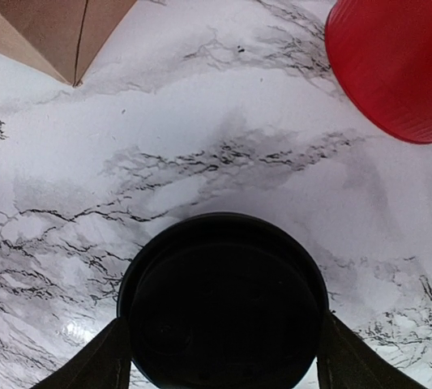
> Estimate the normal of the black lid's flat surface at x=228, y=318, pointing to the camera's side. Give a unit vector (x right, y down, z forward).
(-0.03, -0.09, -1.00)
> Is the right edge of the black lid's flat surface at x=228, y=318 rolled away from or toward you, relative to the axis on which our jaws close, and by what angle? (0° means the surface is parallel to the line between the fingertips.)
0 degrees
